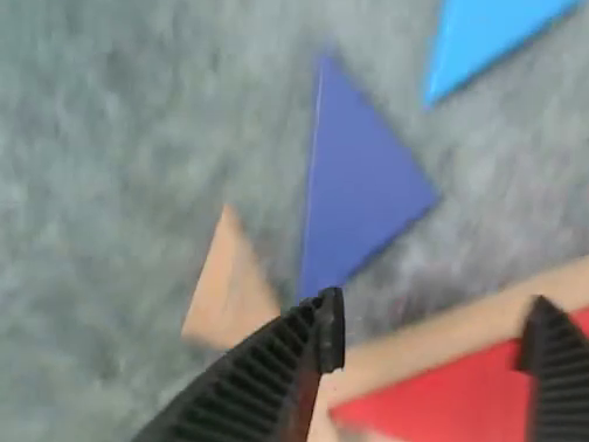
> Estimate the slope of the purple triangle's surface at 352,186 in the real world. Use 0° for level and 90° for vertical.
2°
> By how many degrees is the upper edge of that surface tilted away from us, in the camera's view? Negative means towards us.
-8
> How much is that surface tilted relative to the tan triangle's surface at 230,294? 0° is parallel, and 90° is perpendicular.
3°
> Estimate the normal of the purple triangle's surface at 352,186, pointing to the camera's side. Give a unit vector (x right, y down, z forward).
x=-0.14, y=0.21, z=-0.97
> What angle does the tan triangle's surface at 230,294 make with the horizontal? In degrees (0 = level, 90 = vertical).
1°
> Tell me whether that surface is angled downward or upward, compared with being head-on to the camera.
Down
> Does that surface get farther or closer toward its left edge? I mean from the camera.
Farther
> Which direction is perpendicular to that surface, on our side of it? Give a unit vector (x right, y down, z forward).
x=-0.09, y=0.22, z=-0.97
